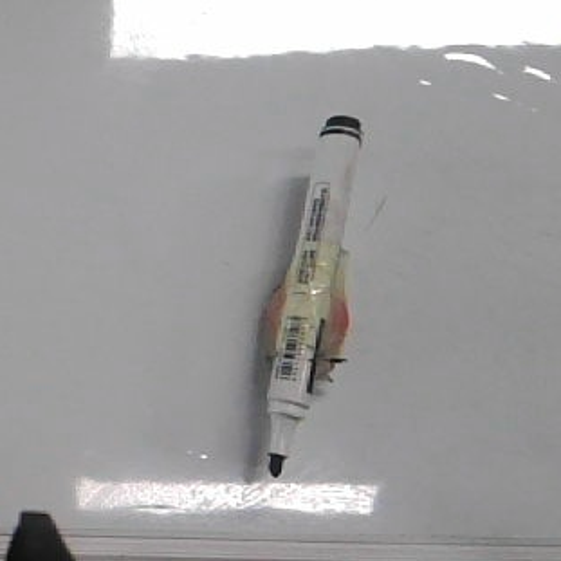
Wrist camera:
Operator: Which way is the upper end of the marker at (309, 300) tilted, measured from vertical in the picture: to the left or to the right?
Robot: To the right
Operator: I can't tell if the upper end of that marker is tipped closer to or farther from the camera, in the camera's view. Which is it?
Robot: Farther from the camera
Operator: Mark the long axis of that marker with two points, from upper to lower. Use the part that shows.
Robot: (344, 116) and (277, 477)
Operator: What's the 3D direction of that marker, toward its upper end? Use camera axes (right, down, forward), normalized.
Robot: x=0.16, y=-0.94, z=0.30
